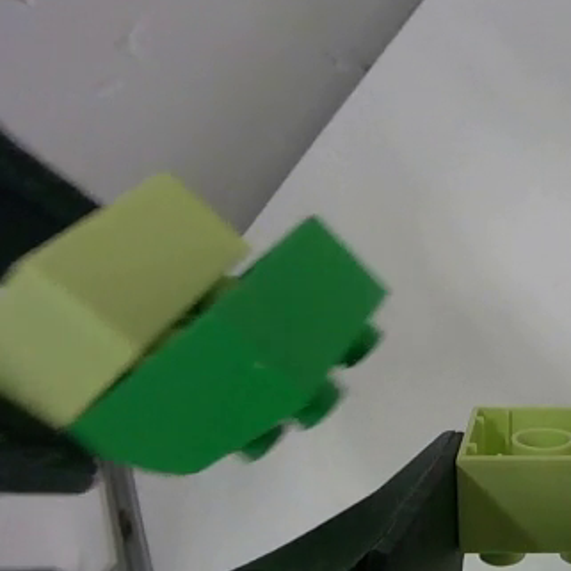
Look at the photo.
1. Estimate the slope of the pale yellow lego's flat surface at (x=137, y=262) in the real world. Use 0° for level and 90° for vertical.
81 degrees.
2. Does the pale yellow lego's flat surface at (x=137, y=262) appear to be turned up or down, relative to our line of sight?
Up.
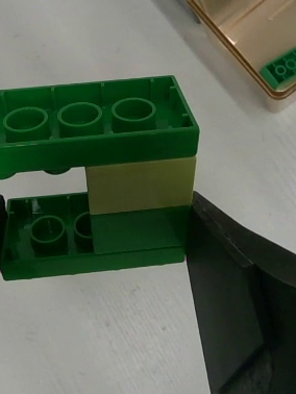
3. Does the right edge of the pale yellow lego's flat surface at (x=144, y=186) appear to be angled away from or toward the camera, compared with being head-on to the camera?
Away.
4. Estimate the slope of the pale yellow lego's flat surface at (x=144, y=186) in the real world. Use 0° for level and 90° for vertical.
45 degrees.
